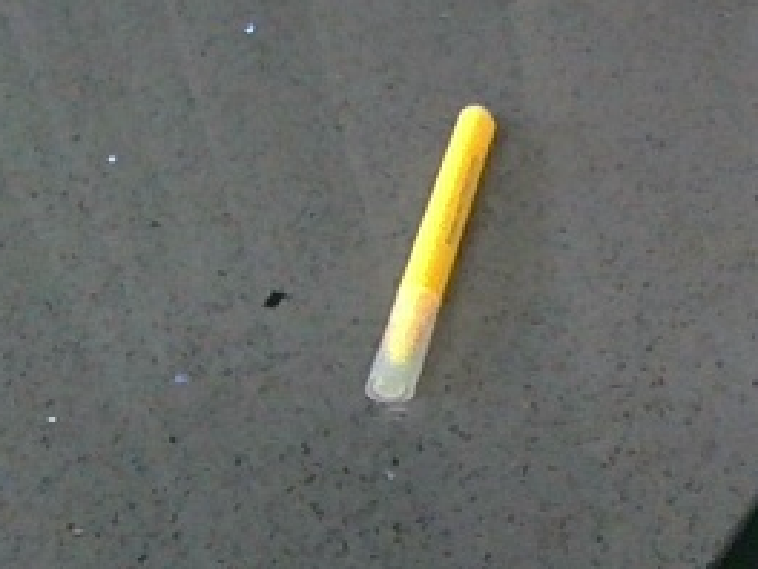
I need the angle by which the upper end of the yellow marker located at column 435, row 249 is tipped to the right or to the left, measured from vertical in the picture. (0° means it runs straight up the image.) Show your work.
Ends: upper column 481, row 107; lower column 385, row 402
Result: 18 degrees right.
